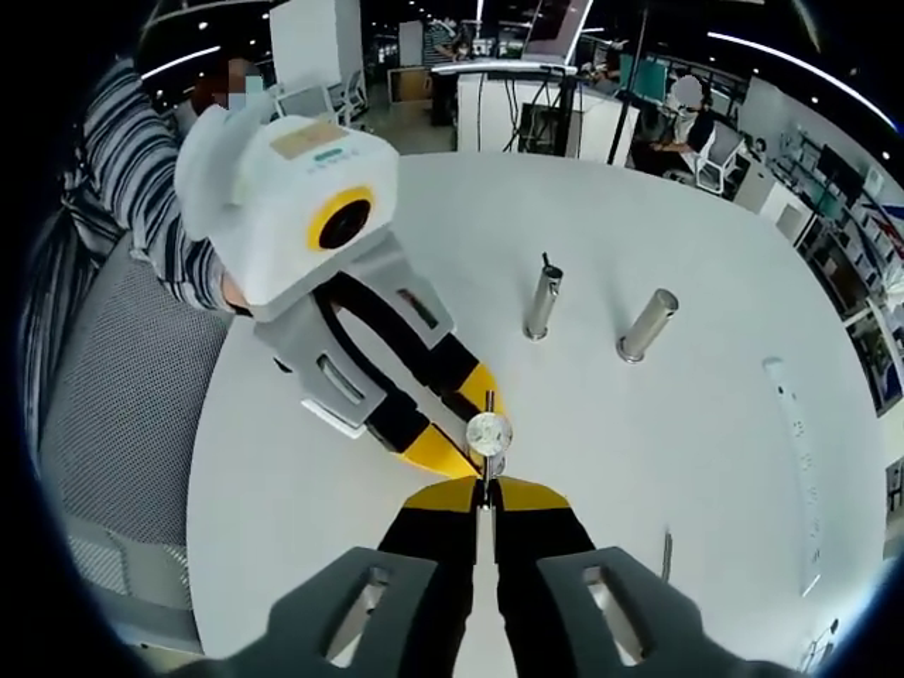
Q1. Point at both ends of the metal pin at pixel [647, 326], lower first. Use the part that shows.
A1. [622, 358] and [671, 292]

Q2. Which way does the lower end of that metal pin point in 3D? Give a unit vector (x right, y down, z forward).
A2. x=0.01, y=0.58, z=0.82

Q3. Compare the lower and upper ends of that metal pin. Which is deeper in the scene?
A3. lower

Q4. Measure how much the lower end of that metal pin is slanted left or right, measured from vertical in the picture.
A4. left by 36°

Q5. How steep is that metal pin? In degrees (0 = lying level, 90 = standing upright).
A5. 89°

